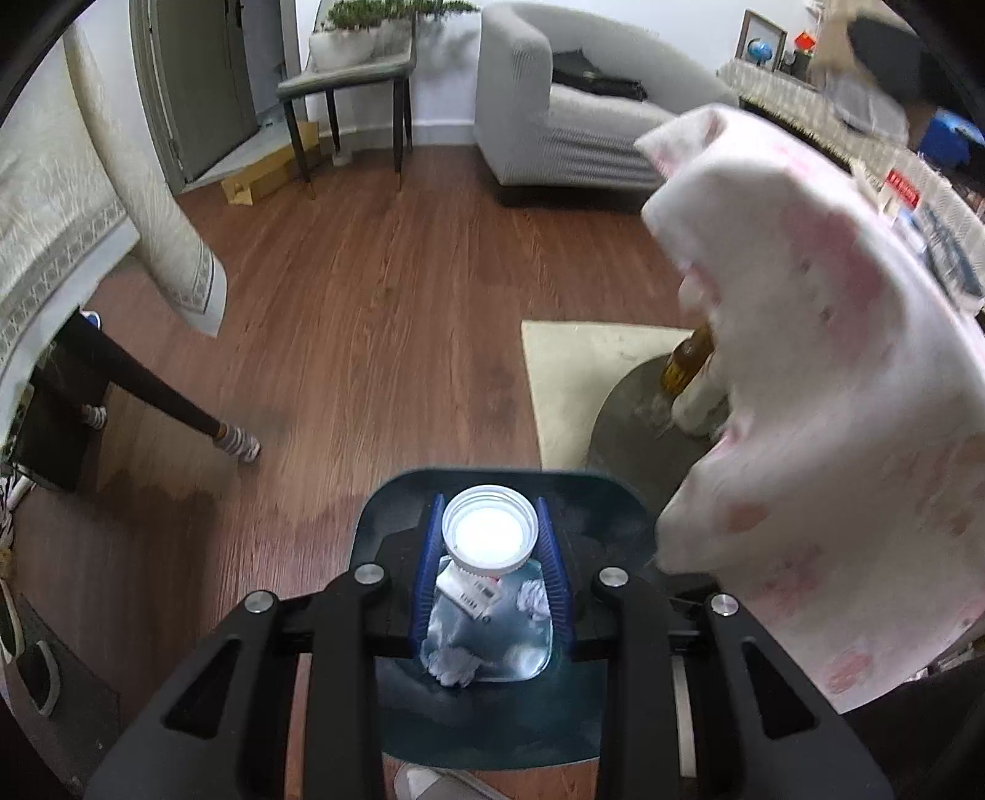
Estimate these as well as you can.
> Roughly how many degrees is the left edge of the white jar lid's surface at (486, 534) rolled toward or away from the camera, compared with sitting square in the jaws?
0°.
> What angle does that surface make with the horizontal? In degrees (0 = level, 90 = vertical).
10°.
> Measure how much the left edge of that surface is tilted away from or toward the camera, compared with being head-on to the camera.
0°.
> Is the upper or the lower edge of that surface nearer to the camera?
The lower edge.
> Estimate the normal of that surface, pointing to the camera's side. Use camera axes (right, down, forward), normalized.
[0.01, -0.66, -0.75]
